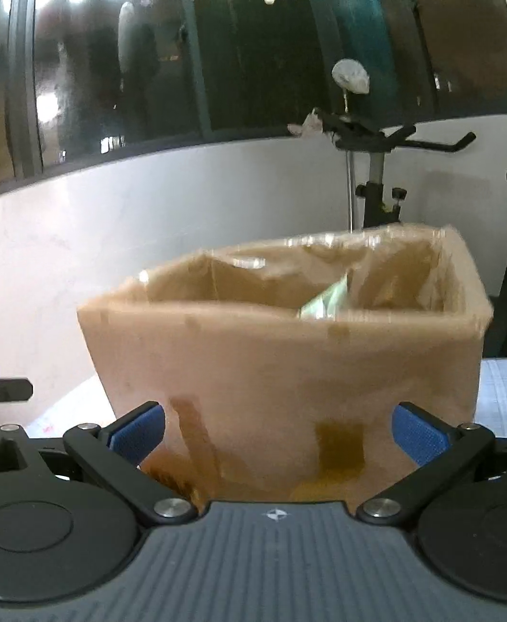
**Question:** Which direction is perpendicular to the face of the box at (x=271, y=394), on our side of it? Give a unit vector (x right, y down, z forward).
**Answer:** x=-0.46, y=0.38, z=-0.80

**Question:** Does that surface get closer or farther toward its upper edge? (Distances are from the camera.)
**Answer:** Closer.

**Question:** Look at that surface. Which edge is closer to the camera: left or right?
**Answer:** Right.

